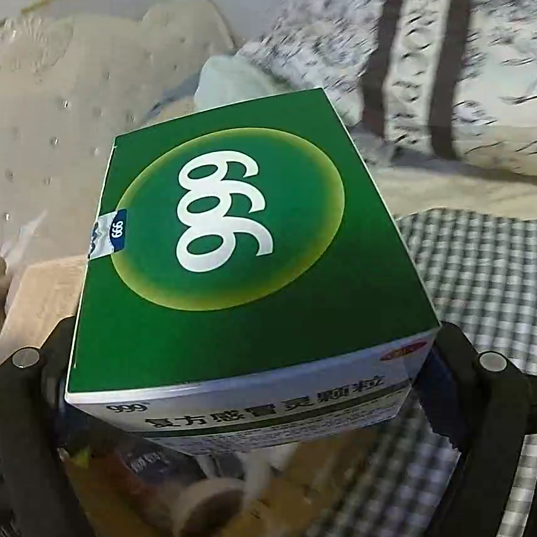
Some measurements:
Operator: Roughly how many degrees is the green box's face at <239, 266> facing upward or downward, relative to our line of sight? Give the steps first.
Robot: Normal (right, down, forward): x=-0.16, y=-0.53, z=-0.83
Result: upward by 33 degrees
